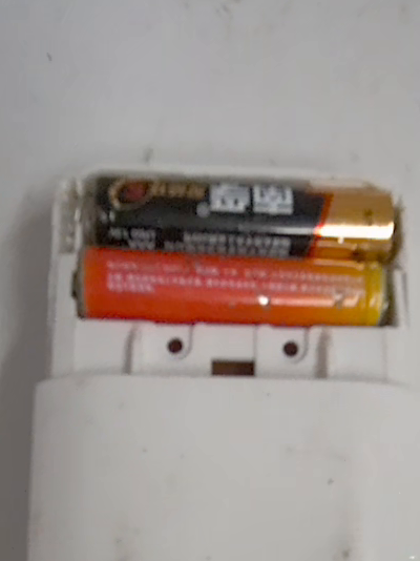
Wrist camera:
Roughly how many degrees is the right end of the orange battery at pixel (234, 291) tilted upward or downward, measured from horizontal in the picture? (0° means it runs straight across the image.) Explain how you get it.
Ends: right (388, 300); left (81, 282)
Result: Down by 3°.
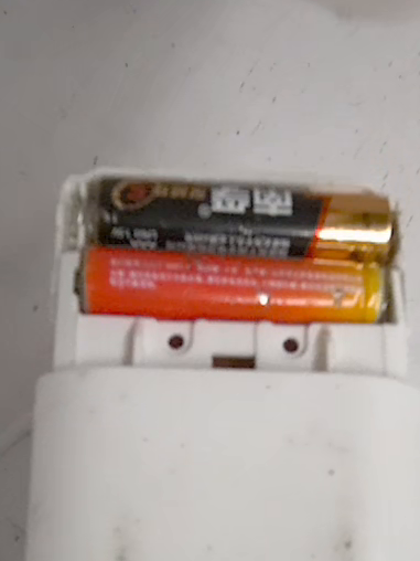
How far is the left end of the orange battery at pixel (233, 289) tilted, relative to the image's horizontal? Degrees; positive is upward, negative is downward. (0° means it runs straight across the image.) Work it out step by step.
Ends: left (81, 279); right (385, 298)
Result: 4
